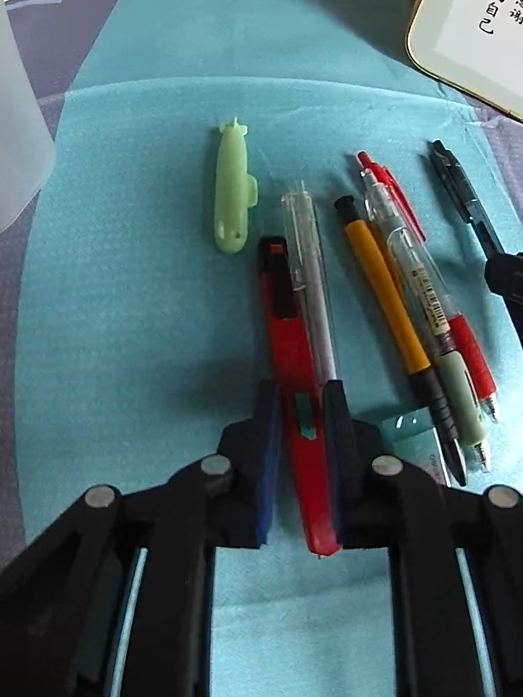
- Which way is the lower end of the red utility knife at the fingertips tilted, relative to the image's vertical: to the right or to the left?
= right
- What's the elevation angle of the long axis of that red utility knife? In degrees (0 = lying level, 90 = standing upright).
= 4 degrees
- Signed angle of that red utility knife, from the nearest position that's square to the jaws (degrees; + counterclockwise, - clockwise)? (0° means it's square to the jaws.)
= 12
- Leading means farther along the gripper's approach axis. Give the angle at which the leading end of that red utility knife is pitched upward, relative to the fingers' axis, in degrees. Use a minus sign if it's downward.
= 53
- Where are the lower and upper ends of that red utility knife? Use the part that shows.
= (x=326, y=555) and (x=271, y=236)
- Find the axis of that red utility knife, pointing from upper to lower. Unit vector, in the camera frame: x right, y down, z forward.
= (0.13, 0.96, -0.25)
